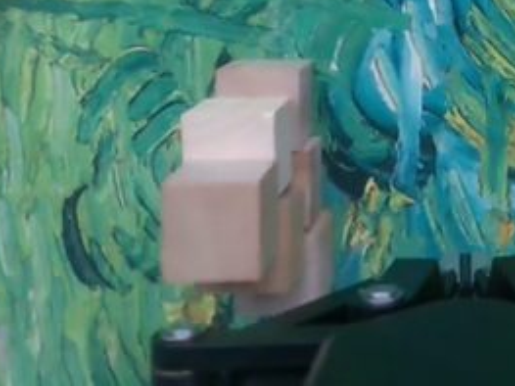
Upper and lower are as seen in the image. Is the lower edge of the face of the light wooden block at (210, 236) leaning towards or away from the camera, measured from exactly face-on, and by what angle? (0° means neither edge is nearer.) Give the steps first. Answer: Normal (right, down, forward): [-0.15, 0.28, -0.95]
Result: Away by 19°.
